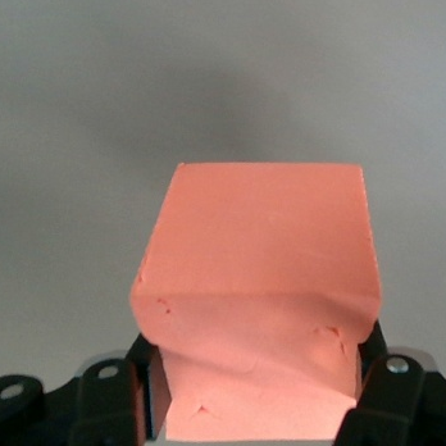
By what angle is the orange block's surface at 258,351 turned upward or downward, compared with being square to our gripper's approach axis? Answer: Down by 19°.
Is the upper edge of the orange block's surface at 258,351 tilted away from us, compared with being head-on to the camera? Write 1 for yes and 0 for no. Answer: 0
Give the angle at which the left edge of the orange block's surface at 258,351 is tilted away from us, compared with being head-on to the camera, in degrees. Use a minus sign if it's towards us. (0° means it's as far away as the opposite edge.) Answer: 5
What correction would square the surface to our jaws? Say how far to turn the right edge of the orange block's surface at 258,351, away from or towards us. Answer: Turn it away from us by 1°.
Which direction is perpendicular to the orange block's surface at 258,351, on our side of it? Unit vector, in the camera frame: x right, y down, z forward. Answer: [-0.13, 0.57, -0.81]
